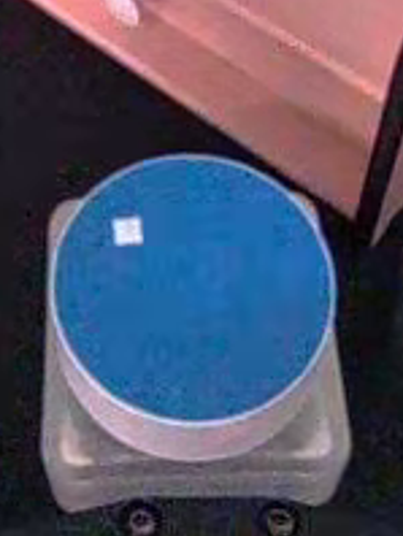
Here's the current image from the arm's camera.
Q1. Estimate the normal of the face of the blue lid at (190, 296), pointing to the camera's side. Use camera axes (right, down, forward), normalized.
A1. (0.00, -0.41, -0.91)

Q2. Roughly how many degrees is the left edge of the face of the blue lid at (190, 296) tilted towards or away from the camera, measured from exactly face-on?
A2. 0°

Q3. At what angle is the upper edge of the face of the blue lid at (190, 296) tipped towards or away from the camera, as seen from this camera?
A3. 23° away from the camera

